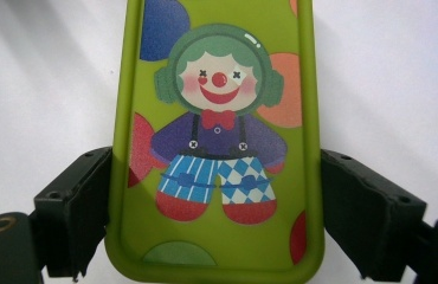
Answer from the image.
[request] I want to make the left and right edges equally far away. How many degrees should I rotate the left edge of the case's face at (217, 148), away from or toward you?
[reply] Turn it 5° away from me.
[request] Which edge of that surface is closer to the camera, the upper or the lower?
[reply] The lower edge.
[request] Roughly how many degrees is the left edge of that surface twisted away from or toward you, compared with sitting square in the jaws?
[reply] 2° away from me.
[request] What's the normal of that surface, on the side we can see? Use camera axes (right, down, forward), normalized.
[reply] [0.09, -0.19, -0.98]
